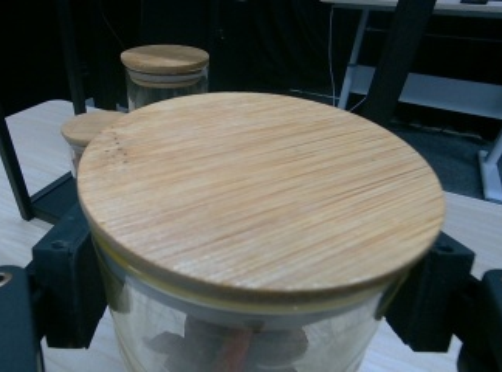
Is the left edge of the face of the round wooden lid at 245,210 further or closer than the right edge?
Closer.
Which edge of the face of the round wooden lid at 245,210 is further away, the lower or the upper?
Upper.
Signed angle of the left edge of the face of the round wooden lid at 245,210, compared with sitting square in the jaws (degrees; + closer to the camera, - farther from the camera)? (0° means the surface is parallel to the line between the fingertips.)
1
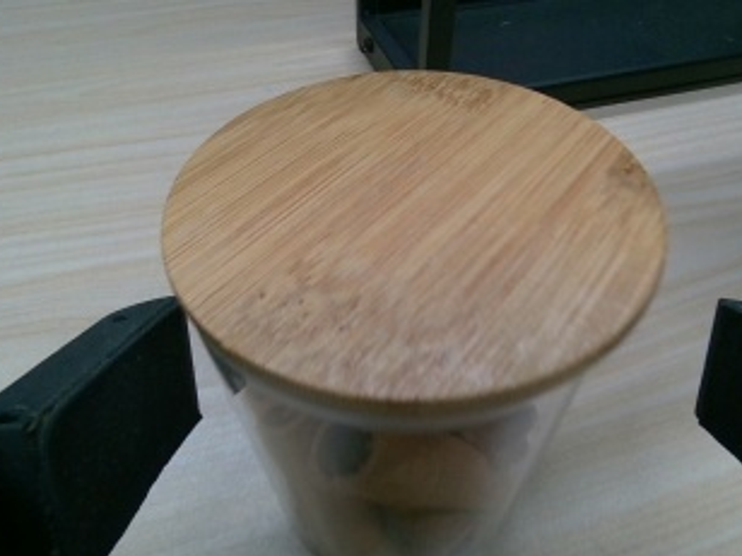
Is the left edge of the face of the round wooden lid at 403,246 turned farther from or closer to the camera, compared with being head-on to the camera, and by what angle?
0 degrees.
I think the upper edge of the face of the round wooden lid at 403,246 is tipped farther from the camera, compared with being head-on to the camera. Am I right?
Yep.
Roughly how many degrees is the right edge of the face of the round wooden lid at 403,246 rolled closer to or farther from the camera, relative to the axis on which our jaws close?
0 degrees.
